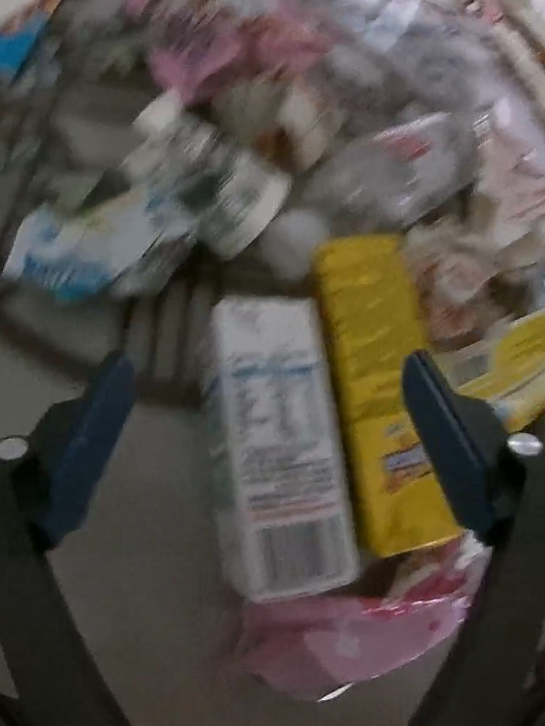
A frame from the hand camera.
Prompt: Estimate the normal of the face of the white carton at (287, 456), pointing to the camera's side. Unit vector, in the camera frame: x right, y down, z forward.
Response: (0.29, -0.31, -0.90)

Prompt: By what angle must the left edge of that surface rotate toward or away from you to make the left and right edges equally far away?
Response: Turn it 19° away from me

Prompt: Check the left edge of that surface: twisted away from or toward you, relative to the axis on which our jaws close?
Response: Toward me

